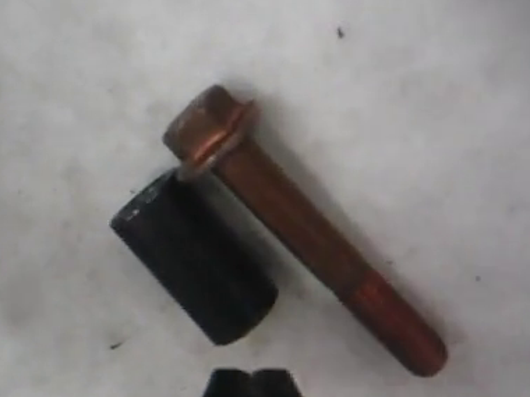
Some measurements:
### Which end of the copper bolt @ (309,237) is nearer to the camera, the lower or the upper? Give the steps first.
Ends: upper (185,108); lower (439,370)
Axis, lower to upper (right, down, forward): [-0.67, -0.69, -0.29]
Result: The upper end

